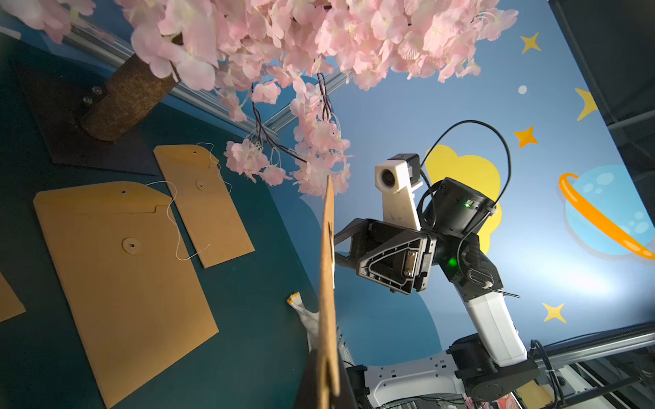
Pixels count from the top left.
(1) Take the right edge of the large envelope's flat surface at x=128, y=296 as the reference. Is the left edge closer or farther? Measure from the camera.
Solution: closer
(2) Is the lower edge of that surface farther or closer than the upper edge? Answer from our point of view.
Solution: closer
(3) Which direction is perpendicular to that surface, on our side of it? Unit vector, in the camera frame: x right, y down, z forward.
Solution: (0.88, -0.41, -0.24)
